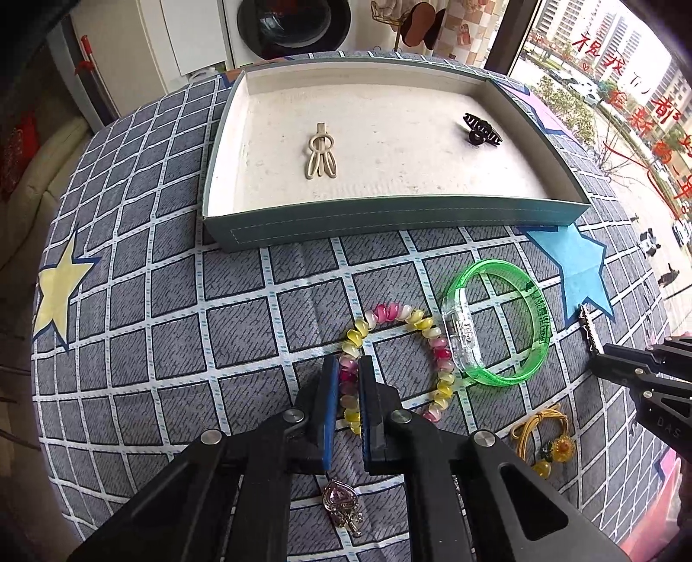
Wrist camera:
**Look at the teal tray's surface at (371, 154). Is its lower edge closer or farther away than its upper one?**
Closer.

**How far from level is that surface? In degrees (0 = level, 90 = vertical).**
1 deg.

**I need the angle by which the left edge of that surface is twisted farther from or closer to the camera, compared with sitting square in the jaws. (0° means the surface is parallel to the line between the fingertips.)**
3 deg closer.

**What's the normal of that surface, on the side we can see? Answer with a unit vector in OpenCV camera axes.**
[0.06, -0.36, -0.93]

